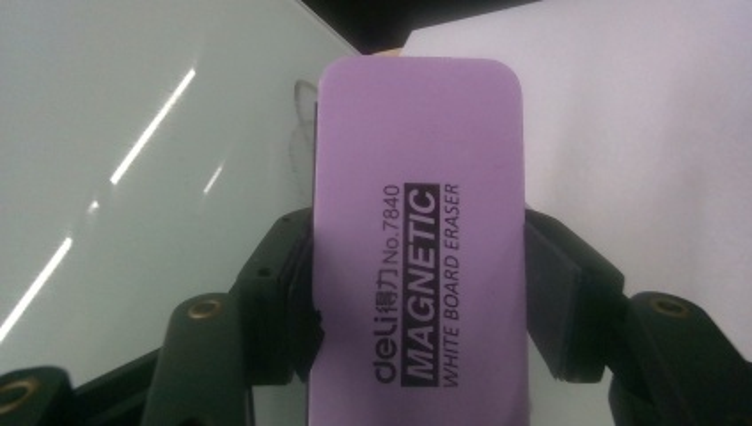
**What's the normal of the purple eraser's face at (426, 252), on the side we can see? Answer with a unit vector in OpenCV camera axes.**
x=-0.01, y=-0.16, z=-0.99

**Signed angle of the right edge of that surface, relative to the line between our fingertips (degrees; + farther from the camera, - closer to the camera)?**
-1

